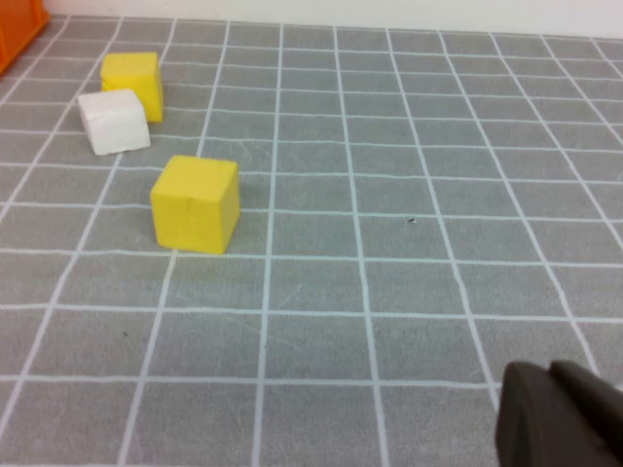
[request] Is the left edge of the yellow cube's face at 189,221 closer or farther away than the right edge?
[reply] farther away
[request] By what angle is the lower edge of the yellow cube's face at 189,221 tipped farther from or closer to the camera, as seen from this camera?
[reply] 38 degrees farther
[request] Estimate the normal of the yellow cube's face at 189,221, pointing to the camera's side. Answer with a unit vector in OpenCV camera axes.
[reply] (-0.14, 0.61, -0.78)
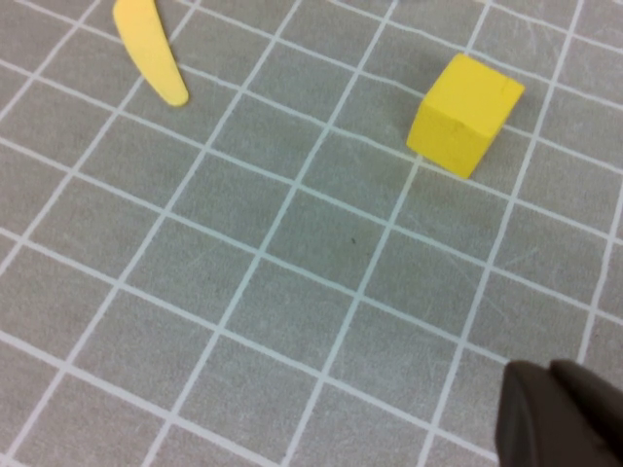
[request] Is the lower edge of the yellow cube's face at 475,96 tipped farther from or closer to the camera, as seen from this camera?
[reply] closer
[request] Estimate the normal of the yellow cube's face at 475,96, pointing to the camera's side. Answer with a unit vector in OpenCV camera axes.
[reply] (0.06, -0.42, -0.91)
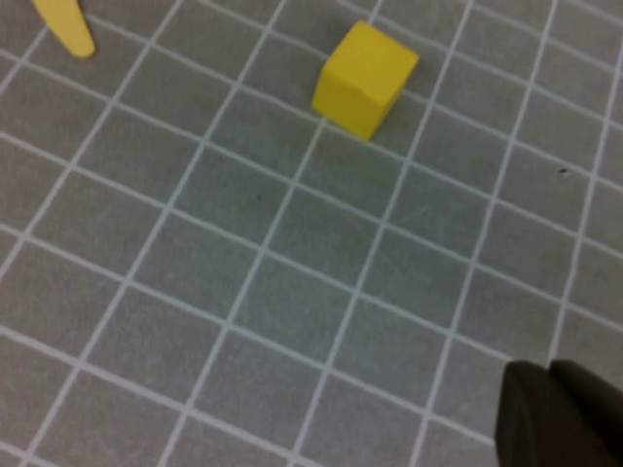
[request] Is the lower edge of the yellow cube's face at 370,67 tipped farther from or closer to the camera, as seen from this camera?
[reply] closer
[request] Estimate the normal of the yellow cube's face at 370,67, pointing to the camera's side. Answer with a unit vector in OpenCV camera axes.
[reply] (0.17, -0.35, -0.92)
